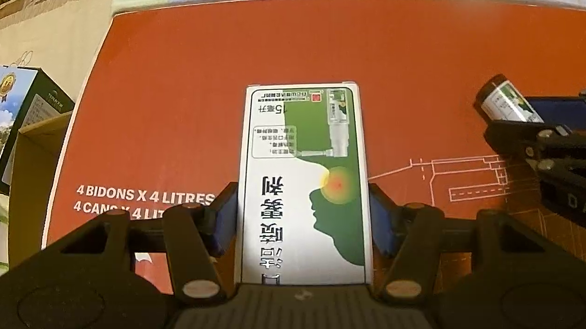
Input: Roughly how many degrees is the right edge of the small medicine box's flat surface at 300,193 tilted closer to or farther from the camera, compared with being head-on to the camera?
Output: closer to the camera by 4°
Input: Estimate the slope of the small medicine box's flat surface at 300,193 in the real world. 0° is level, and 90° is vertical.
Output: 2°
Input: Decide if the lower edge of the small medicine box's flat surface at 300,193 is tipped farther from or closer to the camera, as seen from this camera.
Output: closer to the camera
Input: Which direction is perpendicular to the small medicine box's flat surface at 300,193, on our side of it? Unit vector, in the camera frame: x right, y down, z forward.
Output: x=-0.08, y=-0.35, z=-0.93
